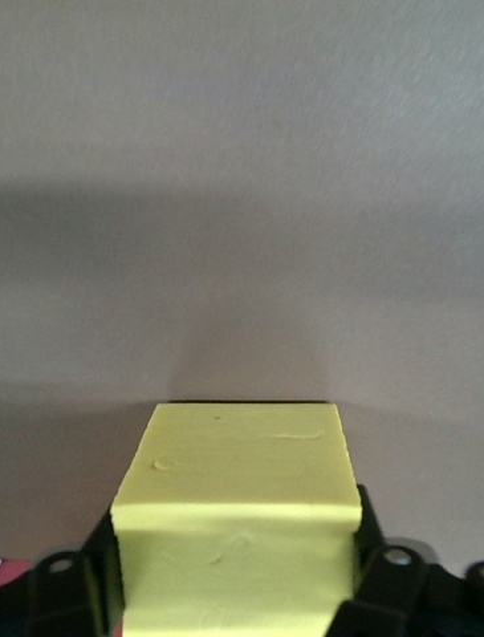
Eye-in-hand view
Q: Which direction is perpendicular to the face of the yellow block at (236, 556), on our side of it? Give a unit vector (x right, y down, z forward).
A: (-0.06, 0.19, -0.98)
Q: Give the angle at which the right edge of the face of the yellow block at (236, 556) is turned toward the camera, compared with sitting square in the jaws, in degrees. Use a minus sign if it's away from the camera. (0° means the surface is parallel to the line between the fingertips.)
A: 0
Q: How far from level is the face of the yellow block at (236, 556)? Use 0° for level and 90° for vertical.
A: 7 deg
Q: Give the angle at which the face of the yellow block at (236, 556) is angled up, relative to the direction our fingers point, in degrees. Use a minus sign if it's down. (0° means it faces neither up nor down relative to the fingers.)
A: -4
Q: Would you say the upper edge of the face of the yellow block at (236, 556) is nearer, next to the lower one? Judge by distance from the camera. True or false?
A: True
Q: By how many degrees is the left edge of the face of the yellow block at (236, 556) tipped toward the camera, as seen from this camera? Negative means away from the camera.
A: -4
